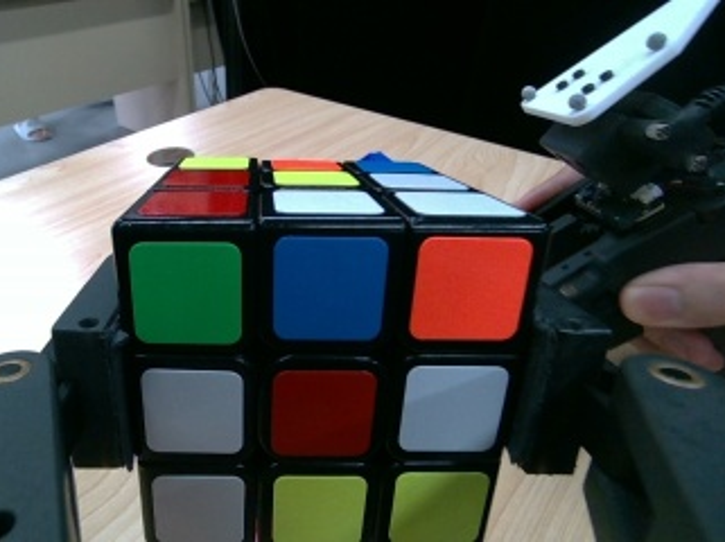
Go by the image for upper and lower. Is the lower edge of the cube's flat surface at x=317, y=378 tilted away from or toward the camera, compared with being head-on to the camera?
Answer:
away
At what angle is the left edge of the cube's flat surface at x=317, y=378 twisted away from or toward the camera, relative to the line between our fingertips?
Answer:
away by 1 degree
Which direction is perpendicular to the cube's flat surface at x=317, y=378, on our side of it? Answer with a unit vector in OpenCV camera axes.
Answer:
[0.19, 0.30, -0.93]
